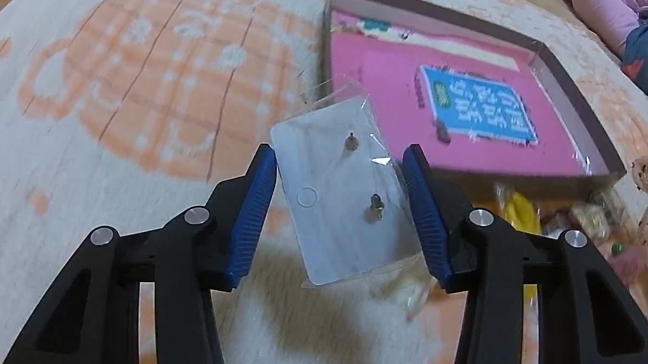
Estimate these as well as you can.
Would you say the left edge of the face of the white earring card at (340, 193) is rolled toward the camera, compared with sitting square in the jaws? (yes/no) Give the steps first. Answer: Normal (right, down, forward): (-0.37, -0.15, -0.92)
Line between the fingertips: (1.00, 0.01, -0.03)
Result: No
